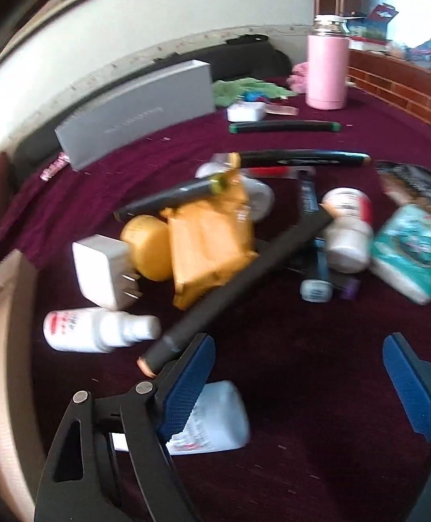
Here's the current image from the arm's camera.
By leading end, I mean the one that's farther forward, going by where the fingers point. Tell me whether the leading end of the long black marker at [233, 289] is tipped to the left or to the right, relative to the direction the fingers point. right
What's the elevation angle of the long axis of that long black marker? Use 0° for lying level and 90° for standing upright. 7°
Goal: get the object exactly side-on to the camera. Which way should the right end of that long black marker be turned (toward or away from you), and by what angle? turn it toward me by 3°
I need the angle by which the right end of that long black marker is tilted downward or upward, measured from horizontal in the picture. up by 39°
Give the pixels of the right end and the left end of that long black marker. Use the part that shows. [330, 212] and [140, 369]
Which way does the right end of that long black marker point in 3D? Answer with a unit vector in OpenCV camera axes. (0.79, -0.61, 0.05)
